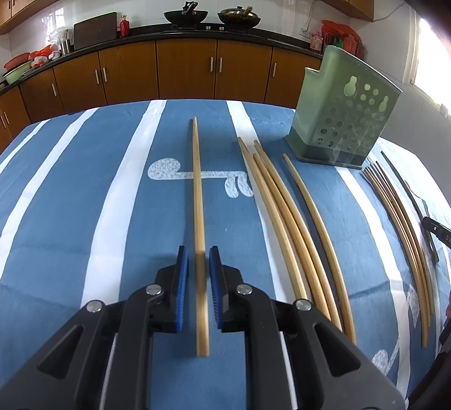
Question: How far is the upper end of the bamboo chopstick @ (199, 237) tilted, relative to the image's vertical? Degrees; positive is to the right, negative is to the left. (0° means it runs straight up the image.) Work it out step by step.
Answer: Ends: upper (195, 117); lower (203, 356)
Result: -2

